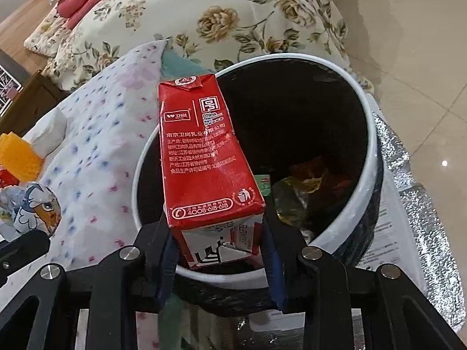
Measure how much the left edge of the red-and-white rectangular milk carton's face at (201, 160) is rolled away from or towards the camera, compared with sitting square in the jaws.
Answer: 3° away from the camera
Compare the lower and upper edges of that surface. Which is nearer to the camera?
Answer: The lower edge
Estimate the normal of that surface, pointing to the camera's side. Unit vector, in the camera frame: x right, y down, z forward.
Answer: (-0.01, -0.59, -0.80)
